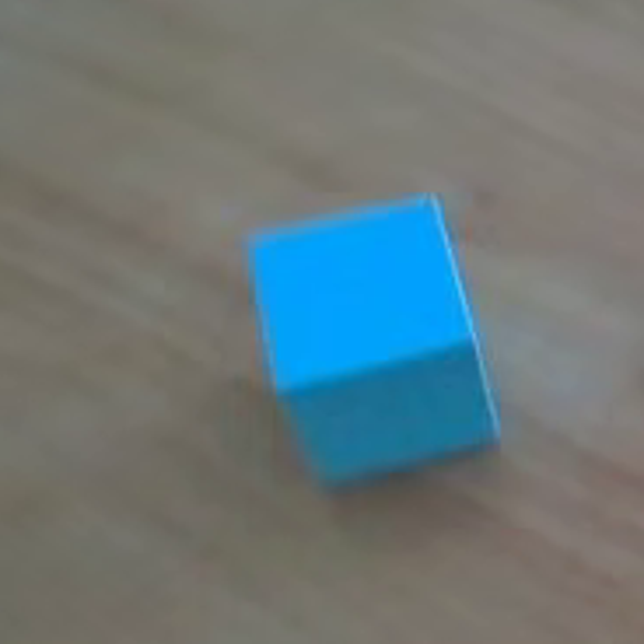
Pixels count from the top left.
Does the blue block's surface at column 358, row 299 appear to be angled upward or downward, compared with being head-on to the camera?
Upward
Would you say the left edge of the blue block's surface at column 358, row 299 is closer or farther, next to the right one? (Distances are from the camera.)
Farther
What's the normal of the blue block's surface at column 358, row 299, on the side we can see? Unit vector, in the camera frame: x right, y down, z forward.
(-0.24, -0.55, -0.80)
